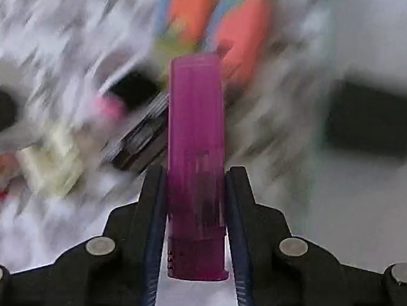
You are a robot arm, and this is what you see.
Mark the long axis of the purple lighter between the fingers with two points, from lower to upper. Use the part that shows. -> (194,281) and (197,53)
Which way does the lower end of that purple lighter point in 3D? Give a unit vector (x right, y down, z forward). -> [-0.01, 0.99, -0.10]
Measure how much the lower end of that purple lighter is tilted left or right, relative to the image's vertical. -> 1 deg left
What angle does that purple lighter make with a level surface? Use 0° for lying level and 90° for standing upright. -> 9 deg
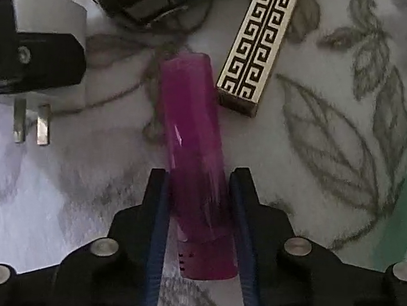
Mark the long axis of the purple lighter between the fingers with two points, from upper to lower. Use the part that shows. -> (181,53) and (213,281)
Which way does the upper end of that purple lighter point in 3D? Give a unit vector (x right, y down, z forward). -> [-0.14, -0.99, 0.08]
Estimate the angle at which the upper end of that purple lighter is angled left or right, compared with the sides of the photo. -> 8 deg left
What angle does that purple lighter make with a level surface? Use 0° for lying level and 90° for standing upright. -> 2 deg
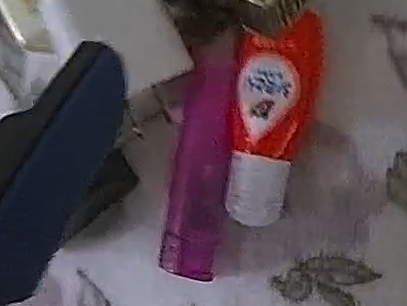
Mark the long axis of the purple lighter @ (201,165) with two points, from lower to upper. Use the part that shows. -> (186,278) and (218,51)
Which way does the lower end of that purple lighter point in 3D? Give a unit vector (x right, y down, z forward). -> [-0.15, 0.99, -0.01]
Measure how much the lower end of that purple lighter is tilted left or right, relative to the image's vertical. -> 8 deg left
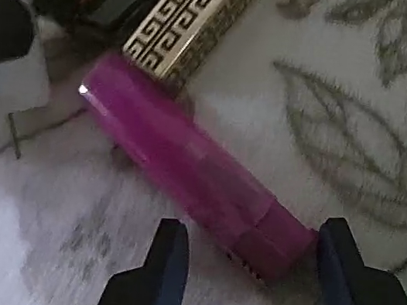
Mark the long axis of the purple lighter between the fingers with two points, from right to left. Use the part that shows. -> (295,267) and (91,69)
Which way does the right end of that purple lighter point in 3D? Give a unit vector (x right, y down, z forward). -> [0.71, 0.68, -0.16]
